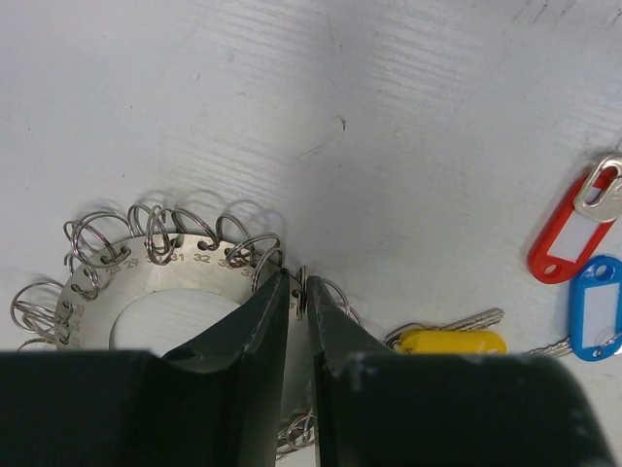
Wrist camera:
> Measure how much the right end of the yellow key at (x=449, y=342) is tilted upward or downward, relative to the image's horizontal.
Down by 1 degree.
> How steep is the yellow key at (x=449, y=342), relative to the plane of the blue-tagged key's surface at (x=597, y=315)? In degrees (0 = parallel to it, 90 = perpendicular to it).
2 degrees.
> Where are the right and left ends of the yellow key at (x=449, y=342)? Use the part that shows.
(x=505, y=343) and (x=397, y=340)
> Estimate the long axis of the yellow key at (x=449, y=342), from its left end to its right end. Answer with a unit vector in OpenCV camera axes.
[1.00, 0.03, 0.03]
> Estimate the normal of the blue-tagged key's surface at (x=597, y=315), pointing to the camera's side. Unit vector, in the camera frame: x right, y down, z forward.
[-0.02, 0.33, -0.95]
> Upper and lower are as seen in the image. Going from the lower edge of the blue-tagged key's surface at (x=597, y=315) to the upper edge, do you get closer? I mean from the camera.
Yes.
